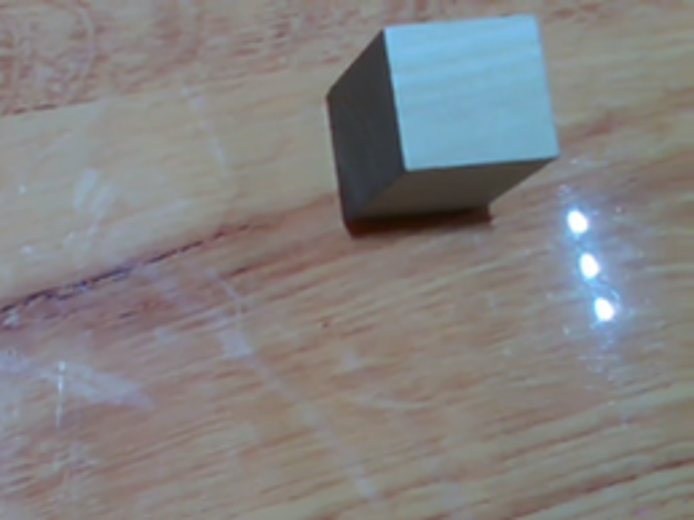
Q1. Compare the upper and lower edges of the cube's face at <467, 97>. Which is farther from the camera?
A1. The upper edge

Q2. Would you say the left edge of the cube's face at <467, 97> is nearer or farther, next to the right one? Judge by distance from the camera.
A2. Nearer

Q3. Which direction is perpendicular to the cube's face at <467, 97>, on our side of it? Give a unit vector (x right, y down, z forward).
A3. x=0.35, y=-0.26, z=-0.90

